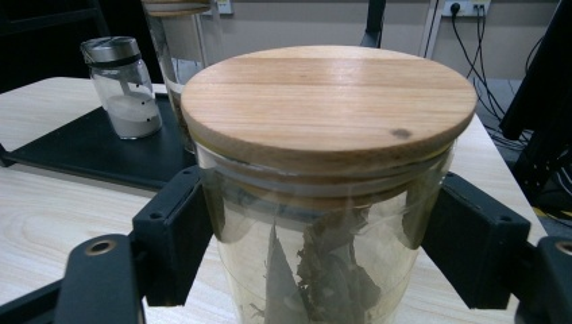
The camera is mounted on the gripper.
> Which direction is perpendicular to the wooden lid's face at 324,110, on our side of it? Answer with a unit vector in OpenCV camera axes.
(-0.02, -0.82, -0.58)
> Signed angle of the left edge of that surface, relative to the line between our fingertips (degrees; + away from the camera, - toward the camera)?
2
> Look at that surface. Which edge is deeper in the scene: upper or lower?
The upper edge
